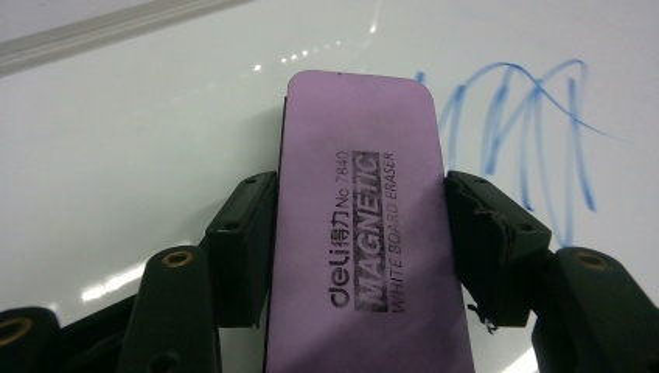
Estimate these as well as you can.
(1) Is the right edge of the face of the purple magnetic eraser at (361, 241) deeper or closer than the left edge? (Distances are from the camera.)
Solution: deeper
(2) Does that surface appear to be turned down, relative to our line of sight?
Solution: no
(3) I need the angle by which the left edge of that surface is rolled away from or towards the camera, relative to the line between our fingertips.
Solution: 6° towards the camera
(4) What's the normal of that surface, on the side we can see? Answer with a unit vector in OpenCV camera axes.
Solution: [0.10, -0.41, -0.91]
